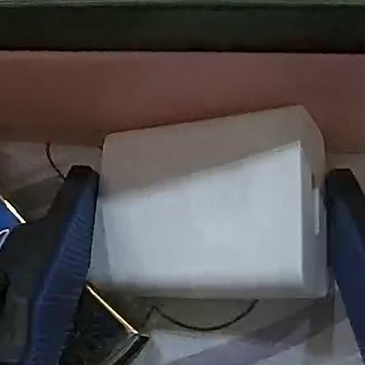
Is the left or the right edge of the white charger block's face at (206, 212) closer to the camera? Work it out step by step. Normal (right, down, forward): (-0.36, -0.21, -0.91)
Result: Right
